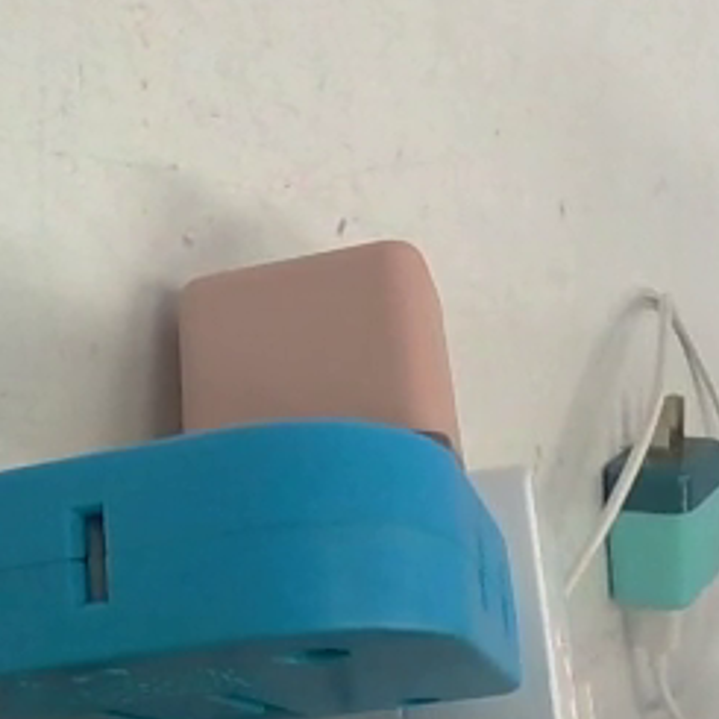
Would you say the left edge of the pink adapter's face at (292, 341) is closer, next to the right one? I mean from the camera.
No

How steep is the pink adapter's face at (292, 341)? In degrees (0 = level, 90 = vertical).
68 deg

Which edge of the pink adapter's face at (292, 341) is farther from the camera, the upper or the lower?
Upper

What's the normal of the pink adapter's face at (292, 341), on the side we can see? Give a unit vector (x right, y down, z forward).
x=-0.19, y=-0.33, z=-0.93

